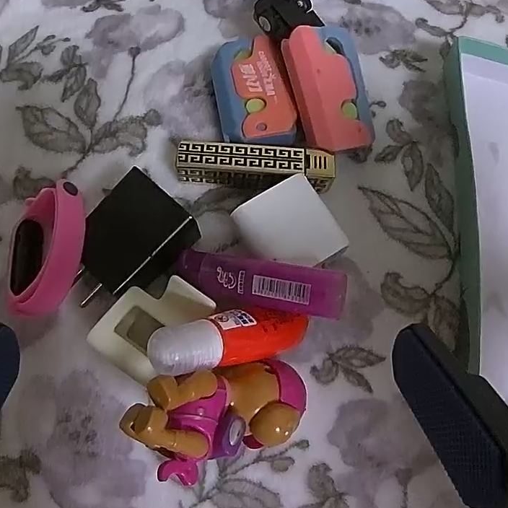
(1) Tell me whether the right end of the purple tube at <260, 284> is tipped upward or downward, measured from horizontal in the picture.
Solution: downward
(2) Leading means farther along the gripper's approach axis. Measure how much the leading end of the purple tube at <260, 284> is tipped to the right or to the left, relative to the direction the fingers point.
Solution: to the left by 53 deg
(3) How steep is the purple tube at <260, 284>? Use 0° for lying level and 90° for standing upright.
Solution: 27 deg
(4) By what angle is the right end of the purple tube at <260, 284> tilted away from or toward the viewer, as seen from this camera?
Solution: toward the viewer by 28 deg
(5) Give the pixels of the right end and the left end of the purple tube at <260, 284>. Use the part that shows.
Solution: <345, 299> and <176, 267>
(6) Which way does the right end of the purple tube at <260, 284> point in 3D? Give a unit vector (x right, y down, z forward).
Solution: [0.87, 0.13, -0.48]
